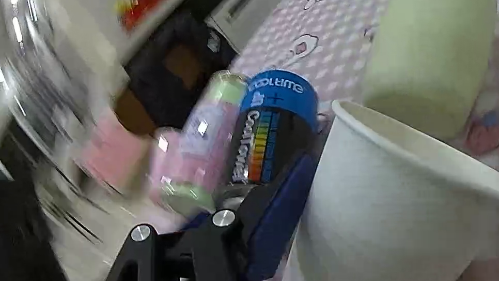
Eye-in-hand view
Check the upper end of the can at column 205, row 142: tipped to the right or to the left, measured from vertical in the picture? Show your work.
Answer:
Ends: upper column 234, row 71; lower column 182, row 214
Result: To the right.
